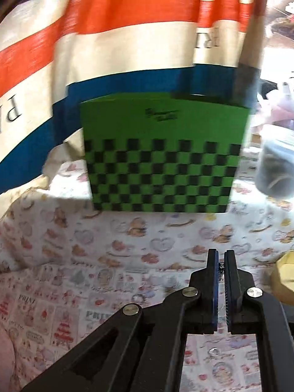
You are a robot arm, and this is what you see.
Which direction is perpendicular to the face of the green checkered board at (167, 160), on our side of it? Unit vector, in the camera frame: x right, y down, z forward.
x=-0.11, y=0.56, z=-0.82
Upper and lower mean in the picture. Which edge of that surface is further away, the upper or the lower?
the lower edge
